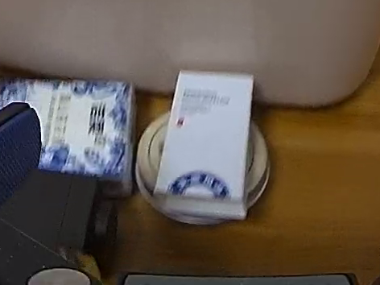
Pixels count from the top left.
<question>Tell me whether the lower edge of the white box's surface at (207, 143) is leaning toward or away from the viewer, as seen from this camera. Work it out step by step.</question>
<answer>Normal (right, down, forward): x=-0.01, y=-0.59, z=-0.81
Result: toward the viewer</answer>
